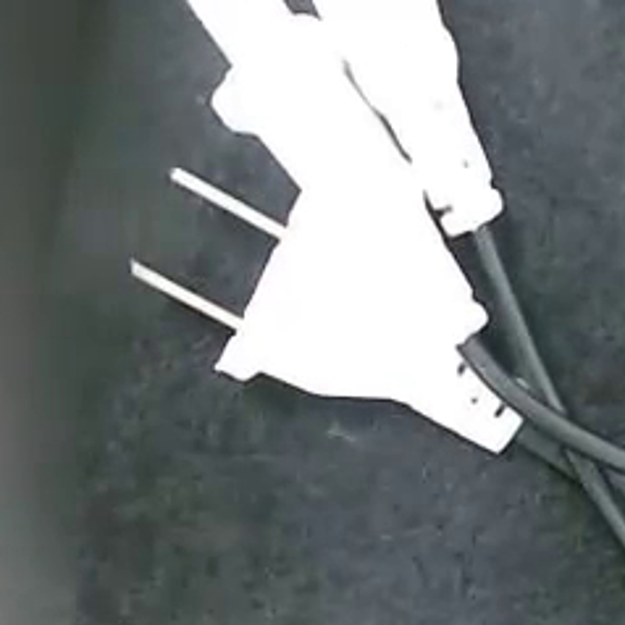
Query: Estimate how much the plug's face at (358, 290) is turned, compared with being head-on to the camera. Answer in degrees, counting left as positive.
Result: 17
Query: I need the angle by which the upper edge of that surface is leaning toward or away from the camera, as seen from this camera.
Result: 16 degrees toward
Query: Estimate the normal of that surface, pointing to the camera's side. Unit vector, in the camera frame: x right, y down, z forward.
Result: [-0.31, 0.29, -0.90]
